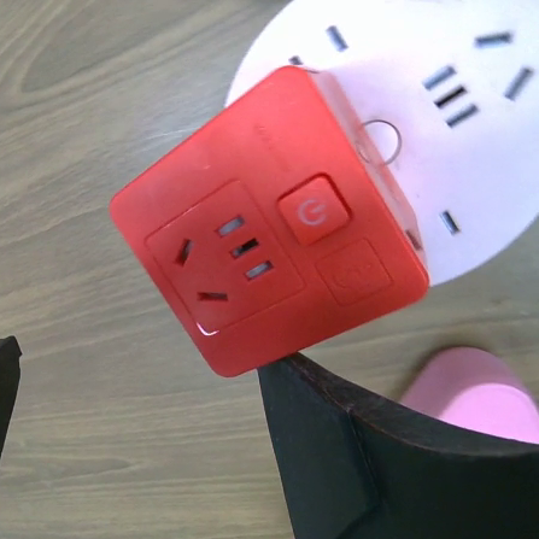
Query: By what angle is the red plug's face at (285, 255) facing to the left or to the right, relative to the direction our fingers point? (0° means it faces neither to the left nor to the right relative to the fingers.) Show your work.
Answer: Normal (right, down, forward): [-0.06, 0.44, -0.90]
Fingers: [-0.15, -0.74, 0.65]
Result: Left by 16 degrees.
